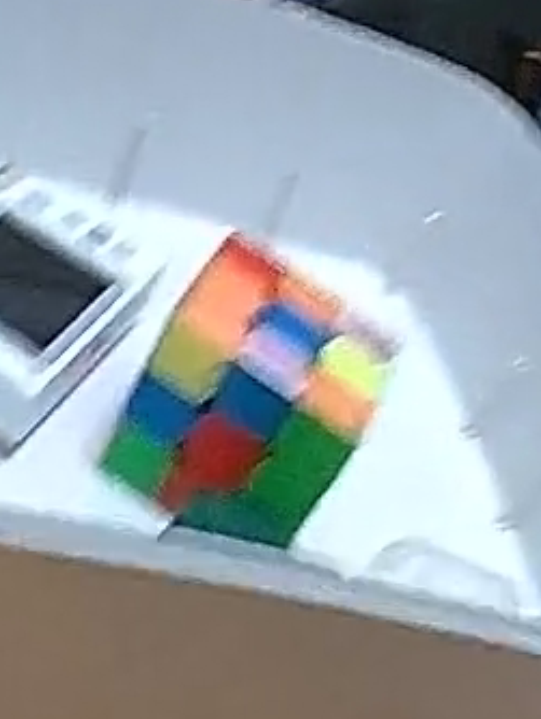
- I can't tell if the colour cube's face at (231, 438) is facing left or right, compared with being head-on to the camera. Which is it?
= left
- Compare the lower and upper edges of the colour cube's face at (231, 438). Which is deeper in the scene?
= lower
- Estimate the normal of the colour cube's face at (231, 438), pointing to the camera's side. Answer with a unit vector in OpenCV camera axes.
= x=-0.26, y=0.43, z=-0.87
